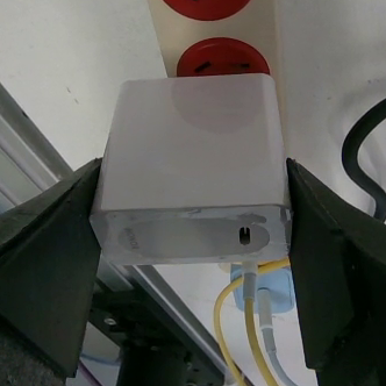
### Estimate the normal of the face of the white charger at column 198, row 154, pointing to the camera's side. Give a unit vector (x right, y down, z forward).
x=-0.11, y=-0.58, z=-0.80

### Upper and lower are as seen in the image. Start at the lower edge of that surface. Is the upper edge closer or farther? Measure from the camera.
farther

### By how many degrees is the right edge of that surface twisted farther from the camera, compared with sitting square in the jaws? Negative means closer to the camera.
-4

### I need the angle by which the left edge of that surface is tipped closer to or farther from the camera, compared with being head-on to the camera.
7 deg farther

